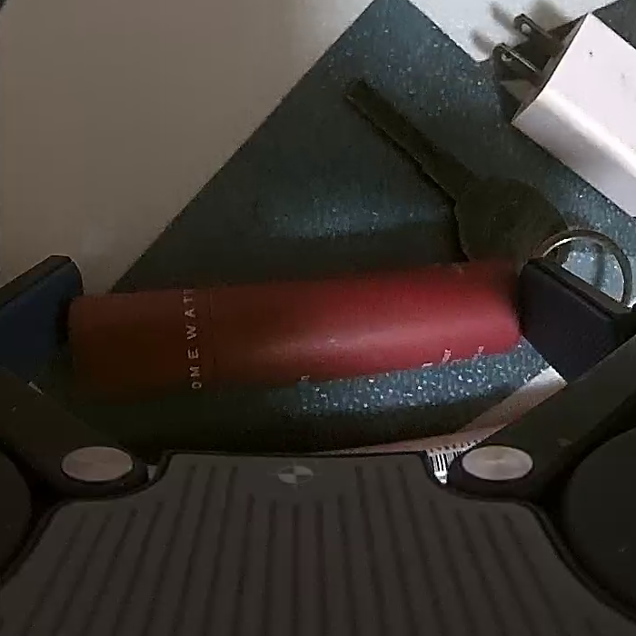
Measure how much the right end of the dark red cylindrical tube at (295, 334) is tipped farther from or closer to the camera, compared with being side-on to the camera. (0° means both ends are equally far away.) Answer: farther from the camera by 7°
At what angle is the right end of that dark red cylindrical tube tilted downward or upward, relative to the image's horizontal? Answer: upward by 5°
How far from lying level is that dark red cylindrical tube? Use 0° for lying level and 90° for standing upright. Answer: 1°
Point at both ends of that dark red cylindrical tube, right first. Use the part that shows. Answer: (520, 305) and (69, 347)
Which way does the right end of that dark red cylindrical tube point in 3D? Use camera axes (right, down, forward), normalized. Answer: (0.98, -0.10, 0.15)
